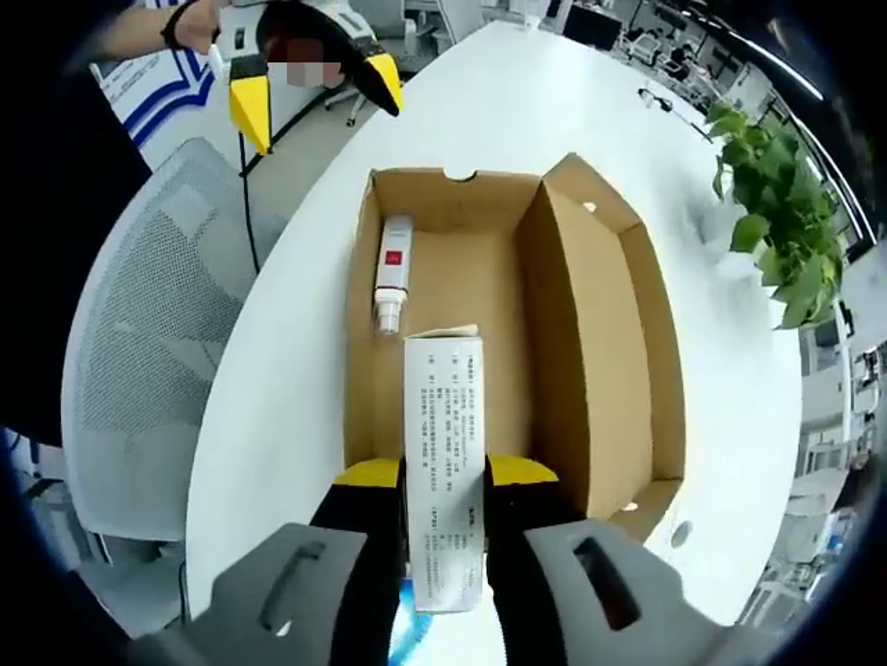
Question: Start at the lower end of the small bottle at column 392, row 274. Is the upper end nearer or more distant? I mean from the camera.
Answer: more distant

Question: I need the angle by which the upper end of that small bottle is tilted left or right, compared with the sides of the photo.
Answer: 6° right

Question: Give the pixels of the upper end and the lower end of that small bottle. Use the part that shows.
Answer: column 399, row 214 and column 387, row 334

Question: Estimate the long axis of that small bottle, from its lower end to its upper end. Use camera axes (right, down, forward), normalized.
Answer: [0.03, -0.97, 0.23]

